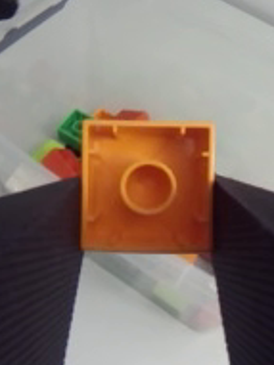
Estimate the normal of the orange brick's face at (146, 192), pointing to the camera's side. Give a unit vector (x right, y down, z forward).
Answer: (-0.02, 0.02, -1.00)
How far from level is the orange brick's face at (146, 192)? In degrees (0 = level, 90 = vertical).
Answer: 31°
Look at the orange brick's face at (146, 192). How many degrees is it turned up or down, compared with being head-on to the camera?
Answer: down by 2°
